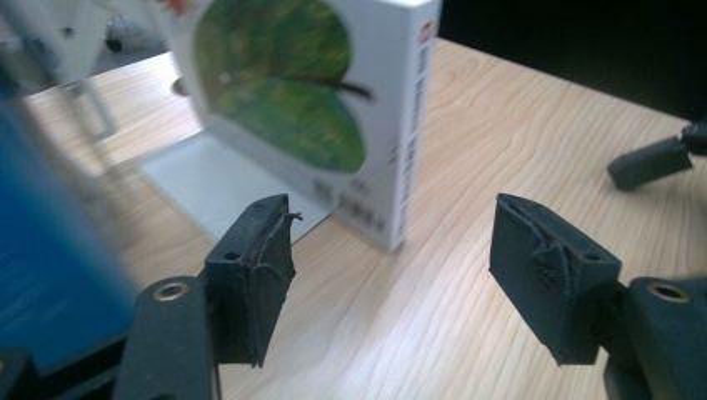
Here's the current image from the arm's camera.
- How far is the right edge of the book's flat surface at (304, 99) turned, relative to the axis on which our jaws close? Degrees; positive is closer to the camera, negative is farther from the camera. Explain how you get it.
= Normal (right, down, forward): [-0.64, 0.53, -0.56]
Line between the fingertips: [1.00, 0.00, 0.00]
Result: 40
